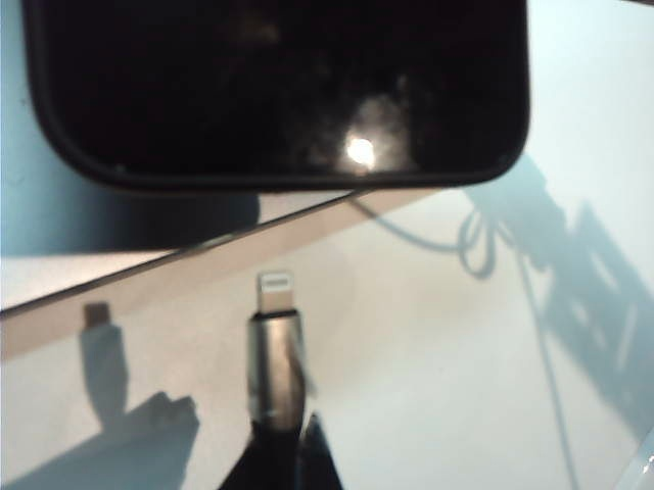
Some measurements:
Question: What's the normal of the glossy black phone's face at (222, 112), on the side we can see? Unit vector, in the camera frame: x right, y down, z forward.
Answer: x=0.34, y=-0.01, z=-0.94

